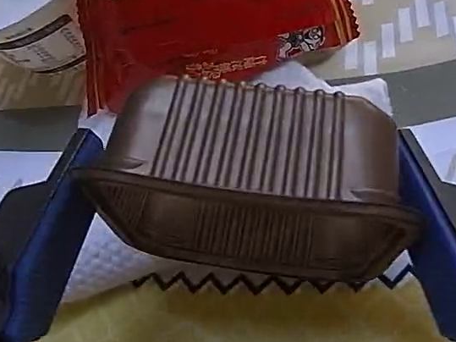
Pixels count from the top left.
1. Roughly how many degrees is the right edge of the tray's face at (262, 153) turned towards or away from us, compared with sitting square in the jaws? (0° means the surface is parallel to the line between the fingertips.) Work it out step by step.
Normal (right, down, forward): [-0.02, -0.52, -0.86]
Line between the fingertips: [1.00, 0.01, -0.02]
Result: 0°
